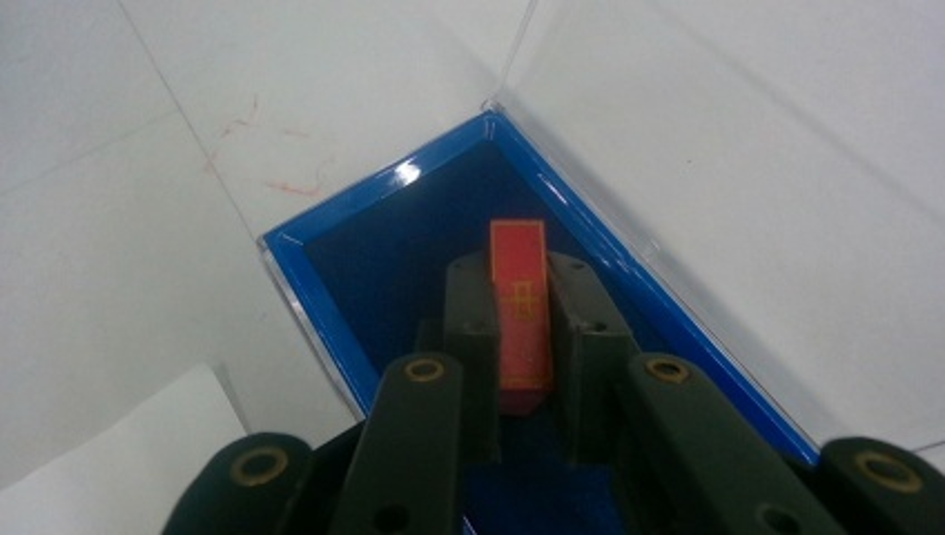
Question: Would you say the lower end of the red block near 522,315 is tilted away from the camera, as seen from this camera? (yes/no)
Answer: no

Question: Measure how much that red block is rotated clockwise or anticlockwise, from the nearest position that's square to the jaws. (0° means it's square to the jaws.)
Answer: anticlockwise by 2 degrees

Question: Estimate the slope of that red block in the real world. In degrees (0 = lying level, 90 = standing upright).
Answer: 0 degrees

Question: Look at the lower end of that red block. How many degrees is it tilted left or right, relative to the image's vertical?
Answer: right by 4 degrees

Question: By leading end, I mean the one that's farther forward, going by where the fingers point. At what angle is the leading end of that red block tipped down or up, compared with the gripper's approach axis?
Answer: up by 48 degrees

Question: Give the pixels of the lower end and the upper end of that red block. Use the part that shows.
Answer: 529,413 and 515,220

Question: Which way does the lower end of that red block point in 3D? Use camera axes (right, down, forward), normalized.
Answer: (0.03, 0.92, -0.40)

